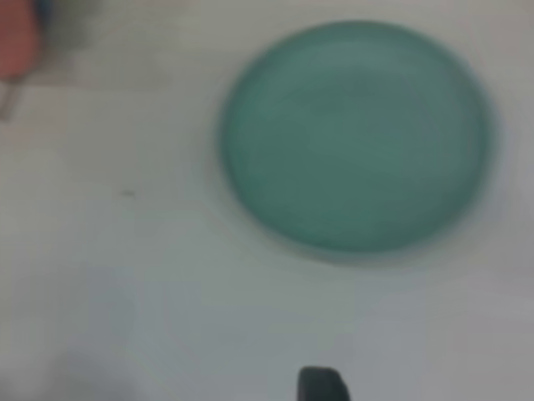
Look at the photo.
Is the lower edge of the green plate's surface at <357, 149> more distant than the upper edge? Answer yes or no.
no

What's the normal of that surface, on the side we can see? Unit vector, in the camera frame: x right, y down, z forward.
(-0.10, -0.44, -0.89)

